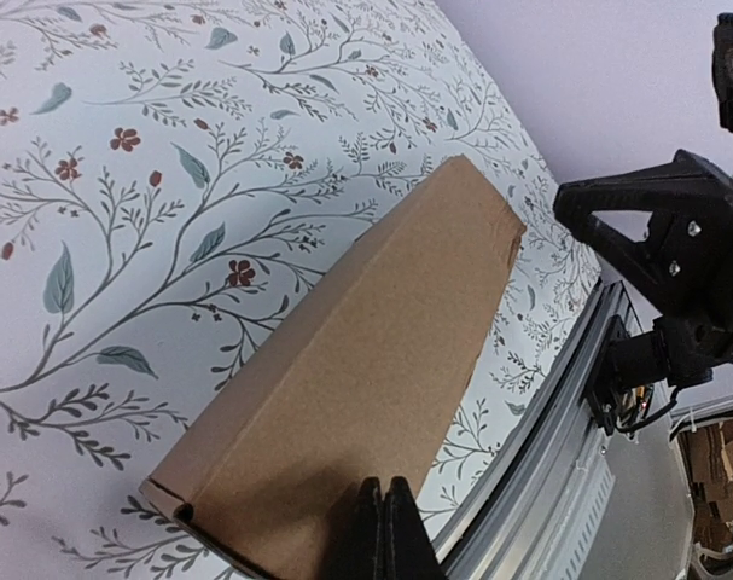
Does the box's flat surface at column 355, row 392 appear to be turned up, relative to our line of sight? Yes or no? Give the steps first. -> Normal (right, down, forward): [0.54, -0.37, -0.76]
Result: Yes
